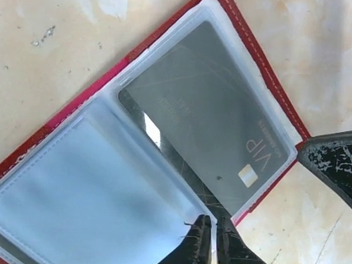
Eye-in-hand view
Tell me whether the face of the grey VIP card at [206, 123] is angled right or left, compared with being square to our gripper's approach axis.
right
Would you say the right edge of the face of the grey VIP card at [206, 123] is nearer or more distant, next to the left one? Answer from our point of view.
more distant
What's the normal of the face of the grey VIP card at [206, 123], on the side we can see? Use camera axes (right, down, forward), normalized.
x=0.38, y=0.09, z=-0.92
